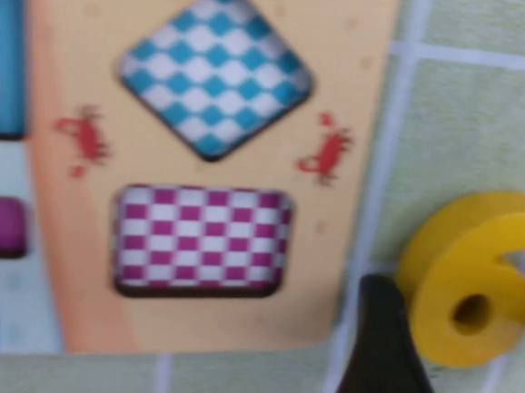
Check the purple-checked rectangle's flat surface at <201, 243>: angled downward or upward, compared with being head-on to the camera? Down
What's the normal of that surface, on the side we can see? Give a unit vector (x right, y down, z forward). x=0.11, y=0.38, z=-0.92
